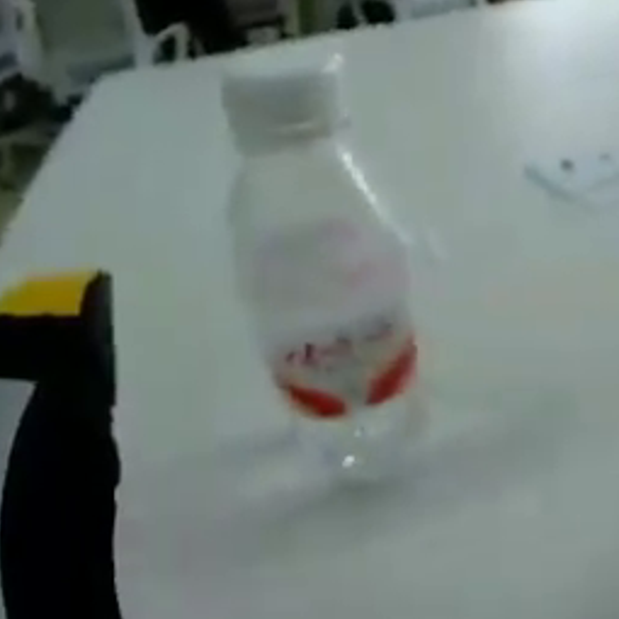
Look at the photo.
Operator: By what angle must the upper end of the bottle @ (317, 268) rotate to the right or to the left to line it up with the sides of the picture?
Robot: Turn it right by 13°.
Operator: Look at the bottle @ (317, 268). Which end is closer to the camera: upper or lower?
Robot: Upper.
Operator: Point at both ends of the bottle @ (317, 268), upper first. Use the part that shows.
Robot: (275, 51) and (375, 478)
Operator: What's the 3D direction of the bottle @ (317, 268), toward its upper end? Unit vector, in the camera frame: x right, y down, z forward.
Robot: [-0.20, -0.85, -0.50]
